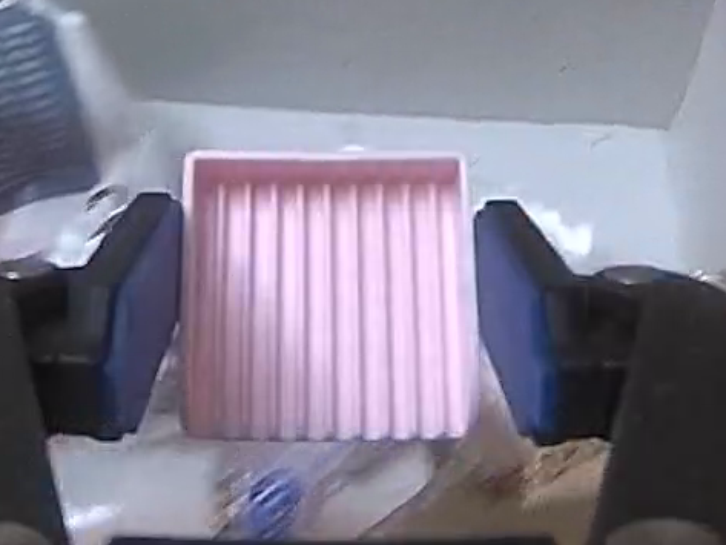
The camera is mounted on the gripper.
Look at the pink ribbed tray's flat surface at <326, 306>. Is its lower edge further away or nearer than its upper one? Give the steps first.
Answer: Normal (right, down, forward): [0.06, -0.24, -0.97]
Result: Nearer.
